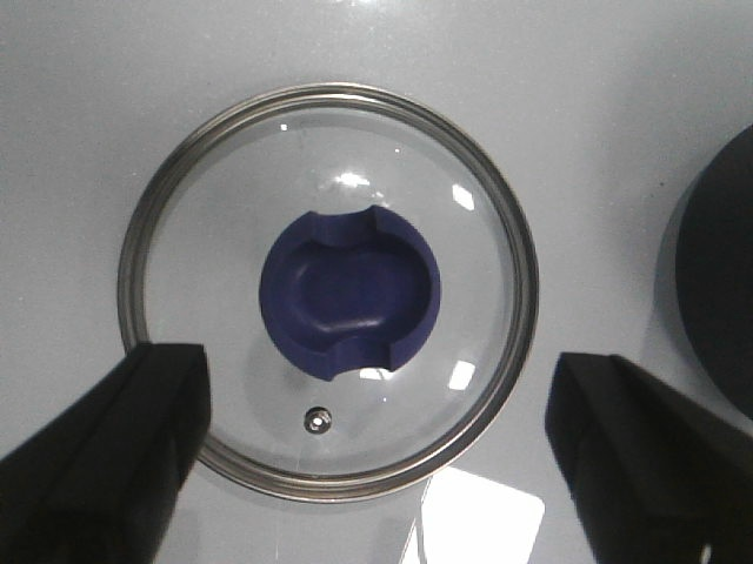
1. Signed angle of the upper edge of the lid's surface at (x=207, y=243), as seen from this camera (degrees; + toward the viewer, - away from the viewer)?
-5
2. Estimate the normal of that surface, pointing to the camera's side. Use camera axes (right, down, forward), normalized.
(0.14, -0.02, -0.99)
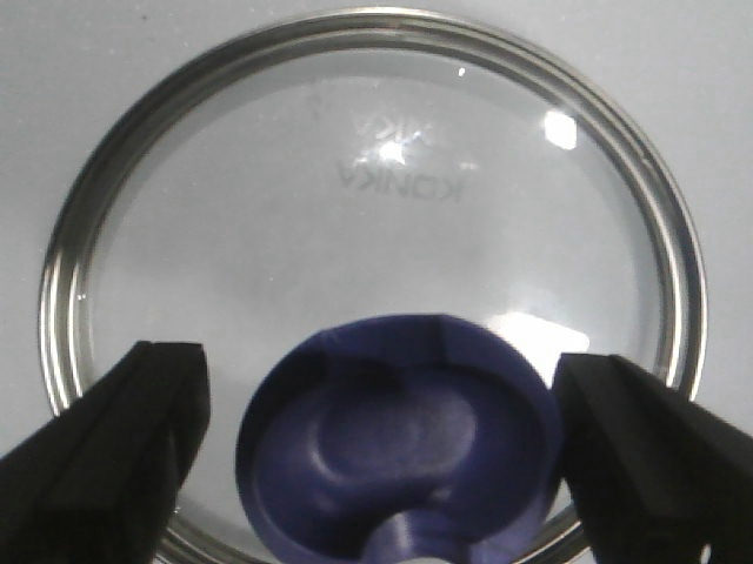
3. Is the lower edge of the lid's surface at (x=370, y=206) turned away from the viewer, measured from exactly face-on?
Yes
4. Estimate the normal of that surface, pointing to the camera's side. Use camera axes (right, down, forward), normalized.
(0.05, 0.28, -0.96)
